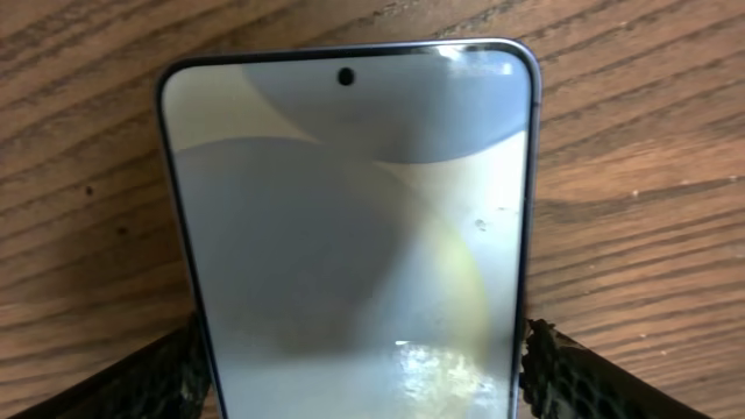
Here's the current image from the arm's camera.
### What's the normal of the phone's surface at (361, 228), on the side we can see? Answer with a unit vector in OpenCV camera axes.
[0.04, 0.30, -0.95]

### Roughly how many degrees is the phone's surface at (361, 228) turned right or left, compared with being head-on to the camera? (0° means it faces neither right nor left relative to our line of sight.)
1° right

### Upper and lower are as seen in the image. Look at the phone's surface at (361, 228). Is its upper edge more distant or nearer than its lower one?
nearer

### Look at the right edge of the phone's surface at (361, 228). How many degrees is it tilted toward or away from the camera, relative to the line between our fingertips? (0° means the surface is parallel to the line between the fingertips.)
3° away

